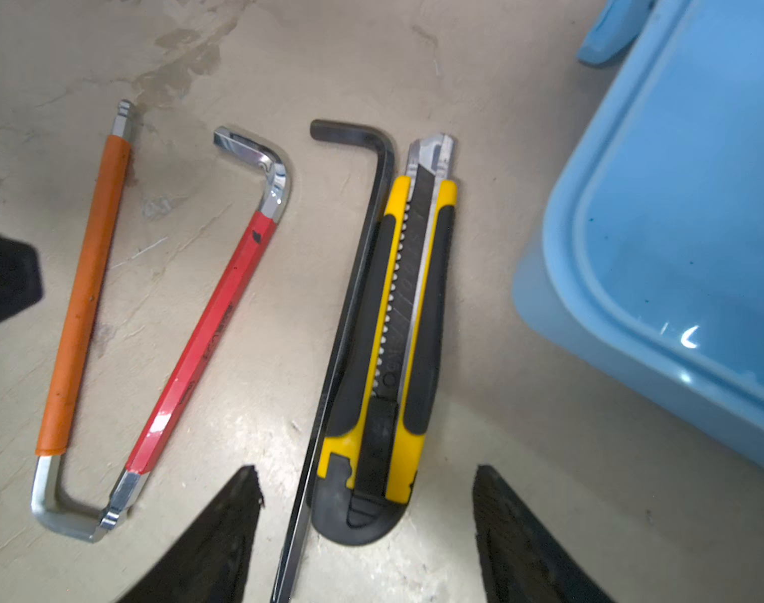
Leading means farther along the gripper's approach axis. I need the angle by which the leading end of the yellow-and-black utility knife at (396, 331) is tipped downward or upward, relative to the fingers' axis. Upward by 53°
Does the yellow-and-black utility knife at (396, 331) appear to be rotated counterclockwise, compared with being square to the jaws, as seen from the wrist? No
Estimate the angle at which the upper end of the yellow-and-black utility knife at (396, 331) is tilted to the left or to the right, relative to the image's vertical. To the right by 11°
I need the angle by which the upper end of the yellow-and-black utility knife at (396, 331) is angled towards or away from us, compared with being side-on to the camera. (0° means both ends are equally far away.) Away from us by 7°
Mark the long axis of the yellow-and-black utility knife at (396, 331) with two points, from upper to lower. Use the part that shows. (436, 132) and (352, 546)
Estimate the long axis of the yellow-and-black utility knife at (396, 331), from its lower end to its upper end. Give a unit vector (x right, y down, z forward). (0.22, -0.96, 0.17)
